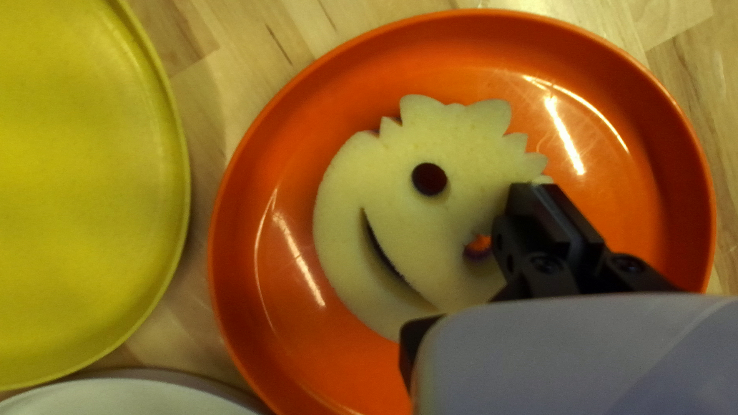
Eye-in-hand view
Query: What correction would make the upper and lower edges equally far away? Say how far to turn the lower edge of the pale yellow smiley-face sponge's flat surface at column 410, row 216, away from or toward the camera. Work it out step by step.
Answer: Normal (right, down, forward): (-0.20, 0.10, -0.97)
Result: turn it toward the camera by 7°
